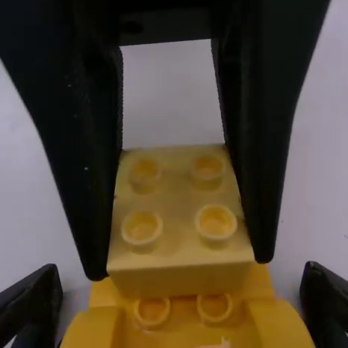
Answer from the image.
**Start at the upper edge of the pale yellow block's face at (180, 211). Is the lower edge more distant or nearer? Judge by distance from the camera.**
nearer

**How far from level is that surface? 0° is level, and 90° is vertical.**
4°

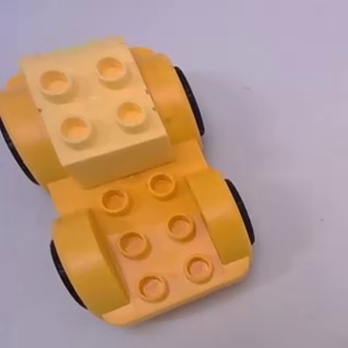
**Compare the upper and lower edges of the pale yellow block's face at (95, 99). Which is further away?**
upper

